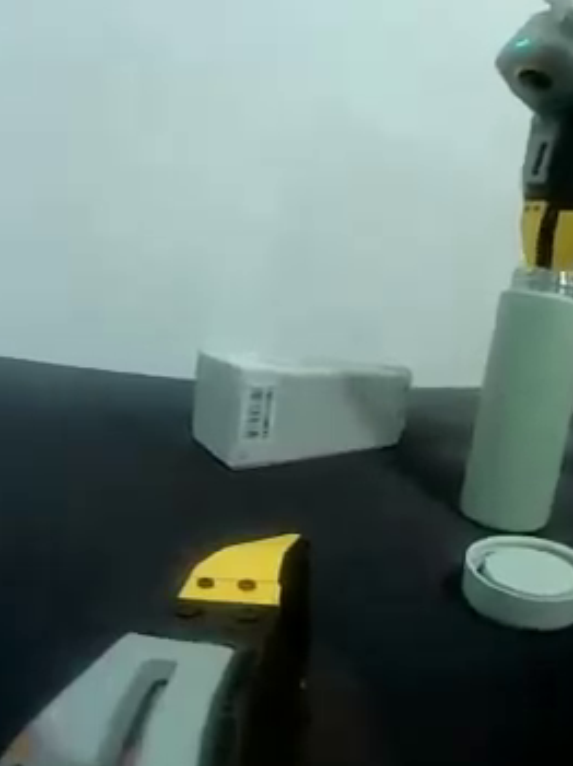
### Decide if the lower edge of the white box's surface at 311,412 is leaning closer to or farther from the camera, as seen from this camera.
Farther

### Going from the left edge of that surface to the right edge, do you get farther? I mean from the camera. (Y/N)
Y

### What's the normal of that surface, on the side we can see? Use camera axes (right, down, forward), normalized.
(0.58, 0.23, -0.78)

